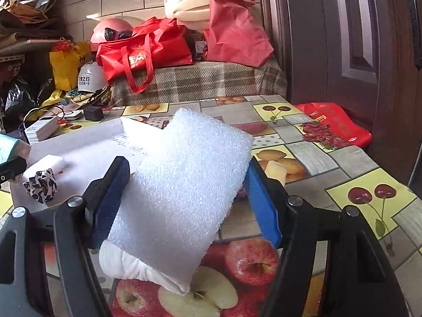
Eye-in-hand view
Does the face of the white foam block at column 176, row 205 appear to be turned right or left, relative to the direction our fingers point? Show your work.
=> Normal (right, down, forward): (0.01, -0.18, -0.98)
Fingers: (-0.11, -0.49, 0.86)
Result: left
